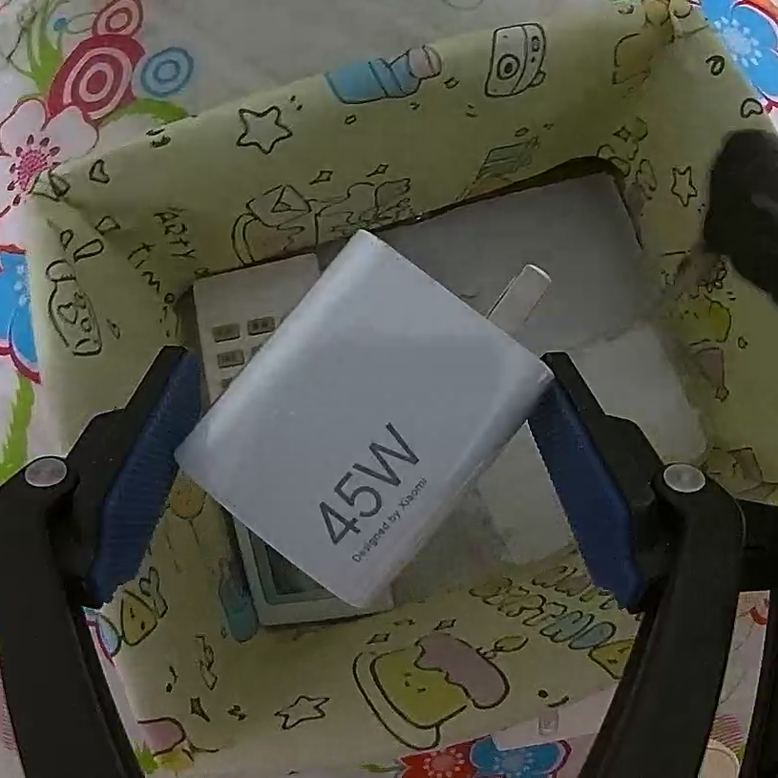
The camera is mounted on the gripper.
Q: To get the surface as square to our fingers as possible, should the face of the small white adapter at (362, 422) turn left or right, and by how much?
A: turn it 4° right
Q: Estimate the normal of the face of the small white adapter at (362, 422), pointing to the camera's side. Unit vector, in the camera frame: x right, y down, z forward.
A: [0.01, -0.04, -1.00]
